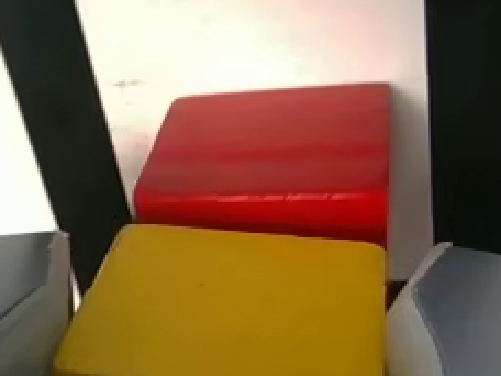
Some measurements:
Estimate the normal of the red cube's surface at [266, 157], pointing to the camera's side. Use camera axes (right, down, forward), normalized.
(-0.08, -0.86, -0.50)

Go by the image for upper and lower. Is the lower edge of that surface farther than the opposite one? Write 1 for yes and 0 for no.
0

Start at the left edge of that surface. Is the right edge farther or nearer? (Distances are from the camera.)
Nearer

